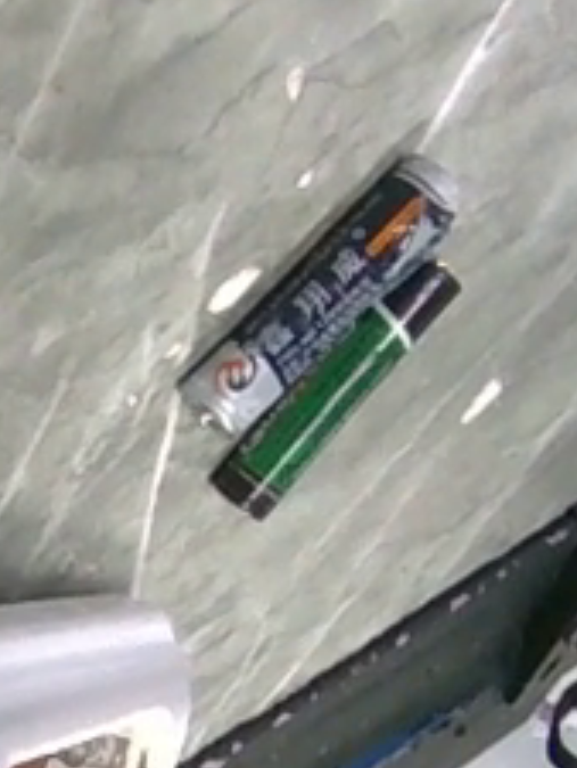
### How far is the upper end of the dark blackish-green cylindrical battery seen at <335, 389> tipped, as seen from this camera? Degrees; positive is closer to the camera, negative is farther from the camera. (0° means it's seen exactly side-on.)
1

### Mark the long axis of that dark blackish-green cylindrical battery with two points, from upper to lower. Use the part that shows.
<445, 270> and <232, 500>

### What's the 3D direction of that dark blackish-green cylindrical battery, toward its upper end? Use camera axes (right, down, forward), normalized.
[0.66, -0.75, -0.04]

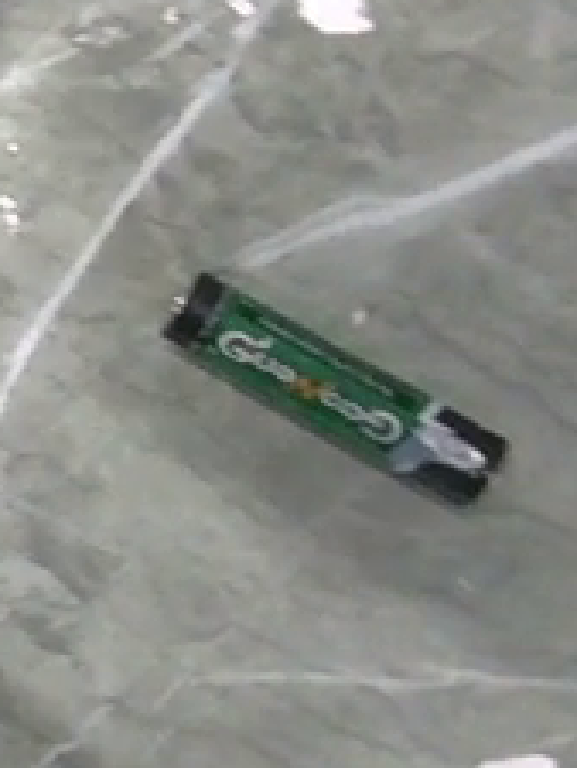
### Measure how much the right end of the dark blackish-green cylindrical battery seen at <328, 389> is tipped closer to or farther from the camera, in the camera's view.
Farther from the camera by 8 degrees

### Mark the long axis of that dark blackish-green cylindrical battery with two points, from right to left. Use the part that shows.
<491, 481> and <176, 303>

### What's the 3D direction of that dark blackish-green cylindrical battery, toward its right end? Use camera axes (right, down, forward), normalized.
[0.85, 0.52, 0.11]

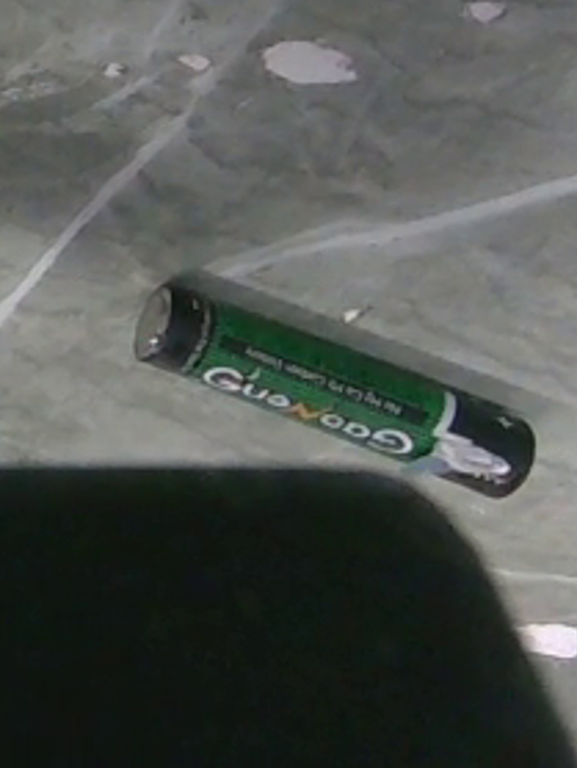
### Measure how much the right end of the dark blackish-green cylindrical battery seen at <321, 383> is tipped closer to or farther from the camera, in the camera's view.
Farther from the camera by 25 degrees

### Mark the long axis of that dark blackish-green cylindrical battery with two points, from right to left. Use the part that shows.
<532, 466> and <142, 313>

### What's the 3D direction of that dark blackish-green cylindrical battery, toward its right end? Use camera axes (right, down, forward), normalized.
[0.85, 0.34, 0.40]

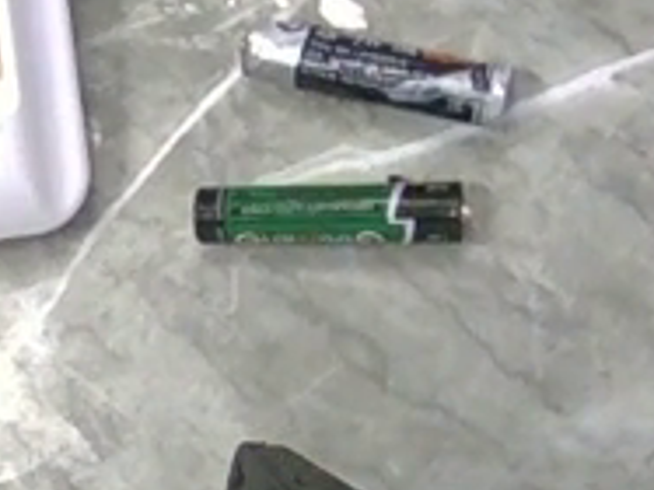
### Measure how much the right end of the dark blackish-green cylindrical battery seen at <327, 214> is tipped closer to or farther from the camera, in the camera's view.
Closer to the camera by 10 degrees

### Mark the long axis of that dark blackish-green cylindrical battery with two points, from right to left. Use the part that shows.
<466, 211> and <194, 217>

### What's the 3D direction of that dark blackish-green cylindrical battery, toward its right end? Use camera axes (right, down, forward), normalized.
[0.98, -0.01, -0.18]

